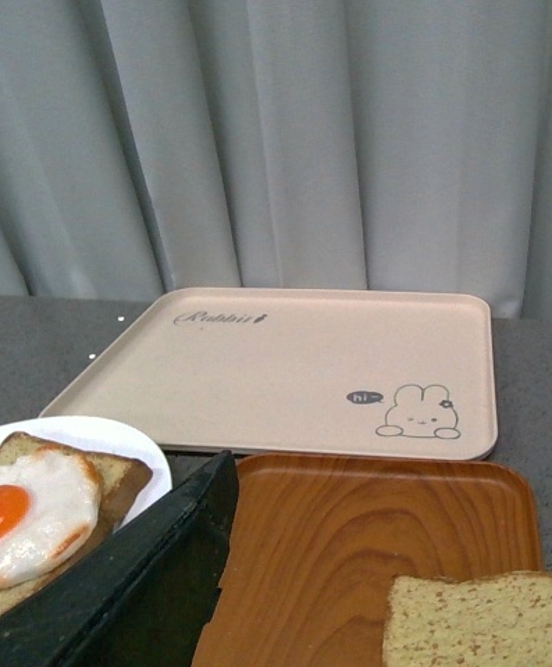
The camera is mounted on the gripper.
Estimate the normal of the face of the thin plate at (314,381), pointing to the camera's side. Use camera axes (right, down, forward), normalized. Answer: x=-0.14, y=-0.84, z=-0.52
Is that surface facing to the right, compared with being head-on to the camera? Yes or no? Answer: no
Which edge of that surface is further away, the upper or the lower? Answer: the upper edge
